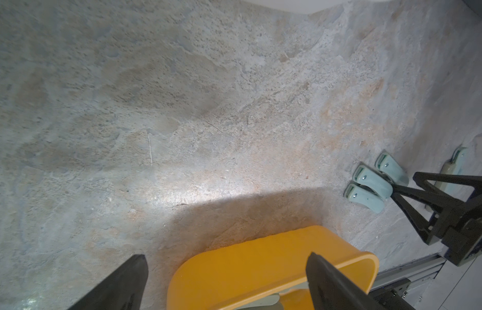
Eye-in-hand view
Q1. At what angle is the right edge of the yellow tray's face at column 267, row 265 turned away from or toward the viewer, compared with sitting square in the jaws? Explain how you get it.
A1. Normal (right, down, forward): [0.00, -0.99, -0.14]
Line between the fingertips: [1.00, 0.00, 0.07]
Result: 0 deg.

